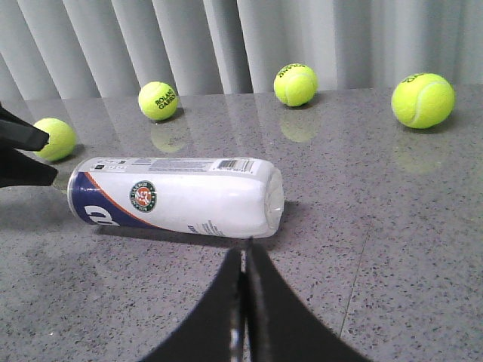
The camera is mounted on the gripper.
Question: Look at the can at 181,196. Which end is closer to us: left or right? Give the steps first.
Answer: Ends: right 284,199; left 67,193
Axis, left to right (right, down, forward): (0.94, 0.01, -0.34)
Result: Right

